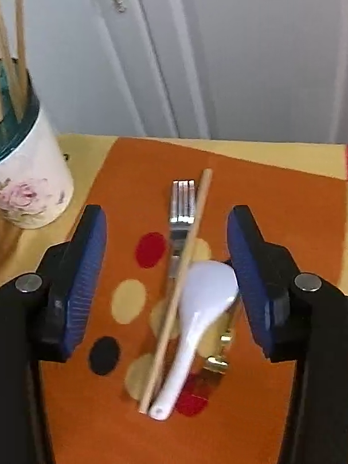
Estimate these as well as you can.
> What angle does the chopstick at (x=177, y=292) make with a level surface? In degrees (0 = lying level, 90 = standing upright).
3 degrees
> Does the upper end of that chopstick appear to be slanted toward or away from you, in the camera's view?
away from me
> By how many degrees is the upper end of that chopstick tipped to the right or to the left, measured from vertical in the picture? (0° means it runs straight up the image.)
to the right by 15 degrees
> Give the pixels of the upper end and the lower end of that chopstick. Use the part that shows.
(x=208, y=168) and (x=141, y=413)
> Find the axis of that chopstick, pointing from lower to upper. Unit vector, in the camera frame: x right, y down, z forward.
(0.24, -0.86, 0.46)
